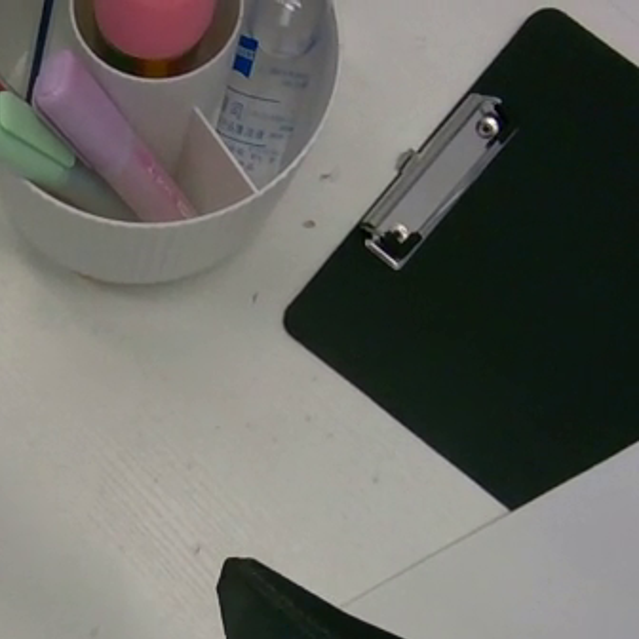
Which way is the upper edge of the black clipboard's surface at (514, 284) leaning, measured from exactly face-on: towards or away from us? away from us
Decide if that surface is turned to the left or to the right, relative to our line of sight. to the right
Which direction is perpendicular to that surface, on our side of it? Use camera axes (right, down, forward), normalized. (0.29, -0.27, -0.92)
